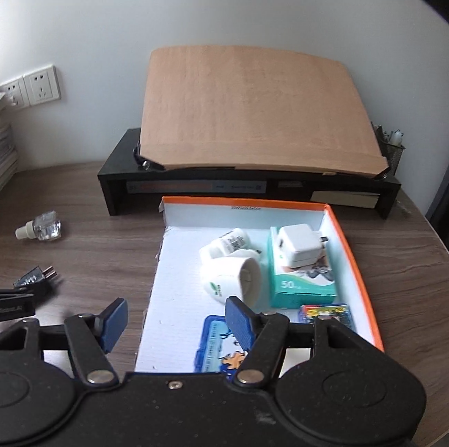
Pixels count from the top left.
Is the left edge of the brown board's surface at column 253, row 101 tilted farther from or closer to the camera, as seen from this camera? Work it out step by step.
Normal (right, down, forward): x=0.07, y=-0.25, z=-0.97
Result: Closer
